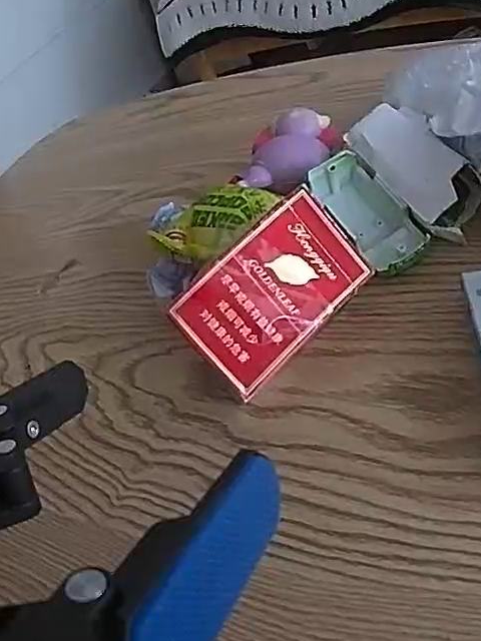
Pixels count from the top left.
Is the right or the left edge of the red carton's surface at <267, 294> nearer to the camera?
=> The left edge.
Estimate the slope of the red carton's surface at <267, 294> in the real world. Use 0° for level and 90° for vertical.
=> 54°.
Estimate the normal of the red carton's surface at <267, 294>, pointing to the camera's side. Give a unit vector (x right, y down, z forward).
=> x=0.10, y=-0.02, z=-0.99
